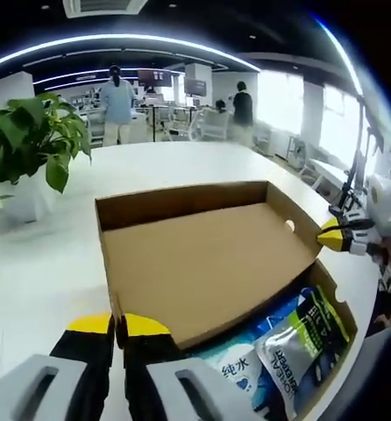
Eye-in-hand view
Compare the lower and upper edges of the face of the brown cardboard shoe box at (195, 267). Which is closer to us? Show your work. Normal (right, down, forward): (0.22, -0.77, -0.60)
Result: The lower edge.
